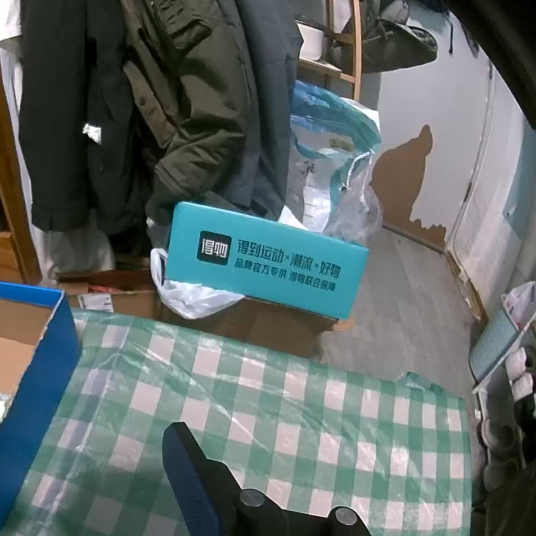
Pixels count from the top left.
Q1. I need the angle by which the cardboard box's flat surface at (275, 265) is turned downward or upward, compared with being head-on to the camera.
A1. 21 degrees down.

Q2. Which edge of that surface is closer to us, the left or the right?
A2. Left.

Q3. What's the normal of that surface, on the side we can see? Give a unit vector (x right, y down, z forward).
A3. (0.13, 0.36, -0.92)

